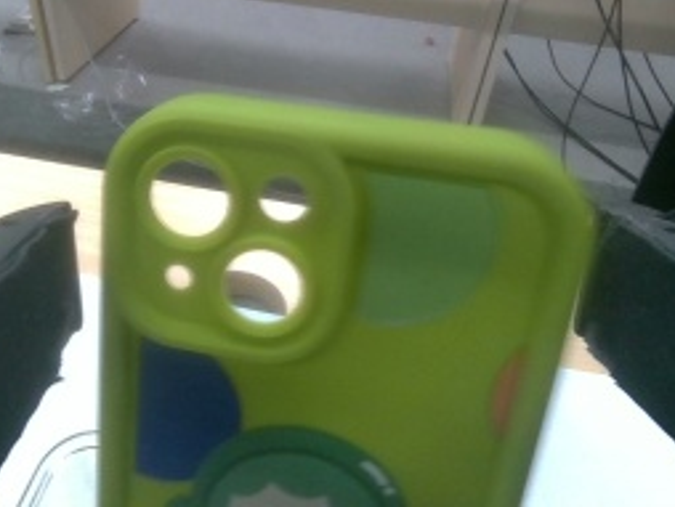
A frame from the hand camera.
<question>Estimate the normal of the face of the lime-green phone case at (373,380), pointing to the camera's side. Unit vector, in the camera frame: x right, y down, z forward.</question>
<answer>x=0.02, y=0.38, z=-0.92</answer>
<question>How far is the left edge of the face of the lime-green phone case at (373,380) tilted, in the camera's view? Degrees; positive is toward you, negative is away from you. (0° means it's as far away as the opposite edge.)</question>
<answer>4</answer>
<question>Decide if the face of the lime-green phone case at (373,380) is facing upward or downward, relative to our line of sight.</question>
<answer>down</answer>
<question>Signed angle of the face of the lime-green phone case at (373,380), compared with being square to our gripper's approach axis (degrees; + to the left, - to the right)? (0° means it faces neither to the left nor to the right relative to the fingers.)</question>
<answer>5</answer>
